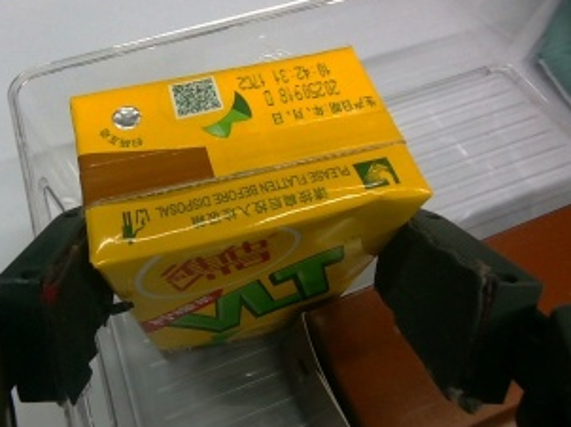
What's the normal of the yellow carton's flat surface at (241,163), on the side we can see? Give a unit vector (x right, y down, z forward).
[0.16, -0.43, -0.89]
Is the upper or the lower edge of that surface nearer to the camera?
the lower edge
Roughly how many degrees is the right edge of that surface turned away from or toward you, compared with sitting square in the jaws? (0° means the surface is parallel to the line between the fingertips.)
toward me by 1°
